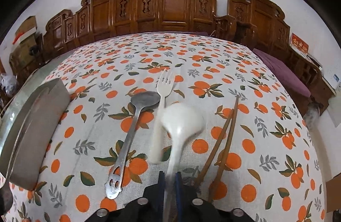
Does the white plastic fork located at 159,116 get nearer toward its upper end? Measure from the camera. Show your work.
Ends: upper 167,69; lower 153,163
Axis, lower to upper (right, down, forward): (0.07, -0.73, 0.69)
Result: no

